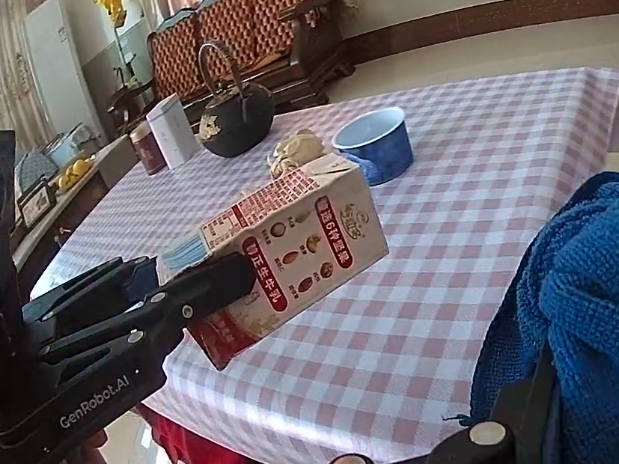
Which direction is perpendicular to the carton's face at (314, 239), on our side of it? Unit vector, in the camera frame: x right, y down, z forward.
[0.27, 0.28, -0.92]
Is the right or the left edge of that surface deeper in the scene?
right
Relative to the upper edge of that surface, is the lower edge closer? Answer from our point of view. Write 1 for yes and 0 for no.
0
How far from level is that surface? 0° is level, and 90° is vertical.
84°
